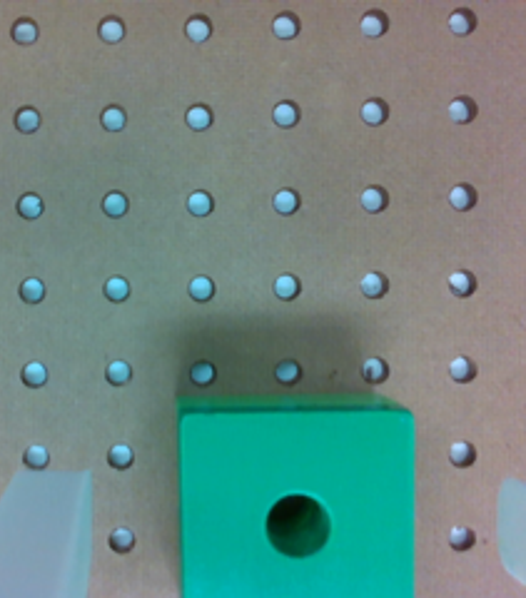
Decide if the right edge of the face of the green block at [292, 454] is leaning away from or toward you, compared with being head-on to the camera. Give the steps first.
Normal (right, down, forward): [0.17, 0.06, -0.98]
Result: away from me
